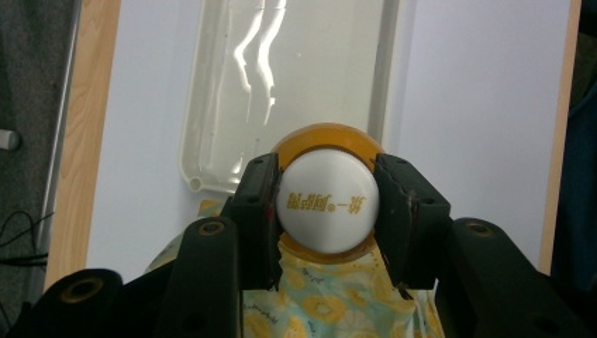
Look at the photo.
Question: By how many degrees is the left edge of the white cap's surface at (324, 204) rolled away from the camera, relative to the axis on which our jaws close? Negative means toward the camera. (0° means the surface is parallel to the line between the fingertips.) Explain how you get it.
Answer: Normal (right, down, forward): (-0.06, 0.04, -1.00)
Line between the fingertips: (1.00, 0.00, 0.00)
Result: 3

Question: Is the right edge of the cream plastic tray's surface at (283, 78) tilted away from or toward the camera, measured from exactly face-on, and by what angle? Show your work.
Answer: Normal (right, down, forward): (-0.15, -0.02, -0.99)
Result: toward by 12°

